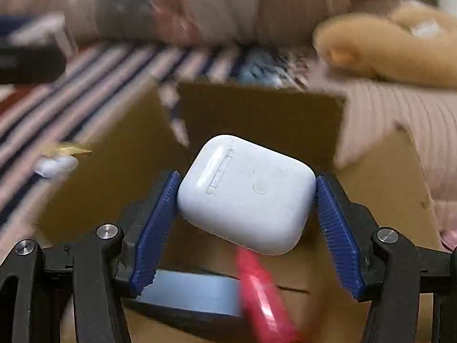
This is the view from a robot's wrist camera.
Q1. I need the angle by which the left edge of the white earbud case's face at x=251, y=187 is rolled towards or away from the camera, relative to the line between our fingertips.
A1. Towards the camera by 6 degrees.

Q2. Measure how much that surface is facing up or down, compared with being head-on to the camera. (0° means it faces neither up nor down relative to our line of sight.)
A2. Up by 22 degrees.

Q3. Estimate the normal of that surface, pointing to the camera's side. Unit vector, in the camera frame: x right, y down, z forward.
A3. [0.07, -0.42, -0.91]

